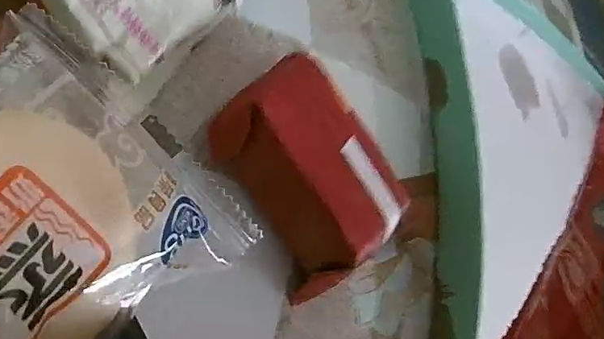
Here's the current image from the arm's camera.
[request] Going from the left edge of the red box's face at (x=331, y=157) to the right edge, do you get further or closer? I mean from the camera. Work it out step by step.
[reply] Normal (right, down, forward): x=0.63, y=-0.30, z=-0.71
Result: further
